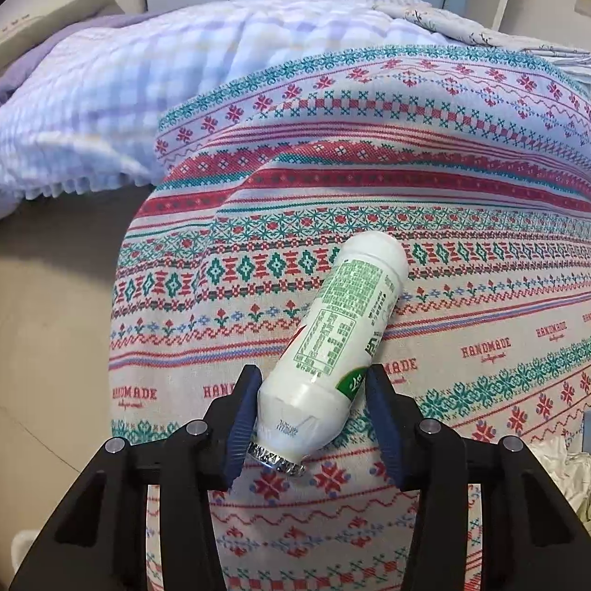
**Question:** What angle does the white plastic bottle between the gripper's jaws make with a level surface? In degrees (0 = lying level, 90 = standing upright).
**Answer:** 1°.

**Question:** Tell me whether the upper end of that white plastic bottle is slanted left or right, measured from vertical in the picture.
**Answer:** Right.

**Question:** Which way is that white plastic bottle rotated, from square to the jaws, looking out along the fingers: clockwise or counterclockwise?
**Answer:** Clockwise.

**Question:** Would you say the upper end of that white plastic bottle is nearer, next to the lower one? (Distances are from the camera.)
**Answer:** No.

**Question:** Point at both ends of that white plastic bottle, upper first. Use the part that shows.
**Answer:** 388,234 and 272,469

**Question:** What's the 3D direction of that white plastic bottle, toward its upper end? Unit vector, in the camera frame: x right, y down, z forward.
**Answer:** [0.47, -0.78, 0.41]

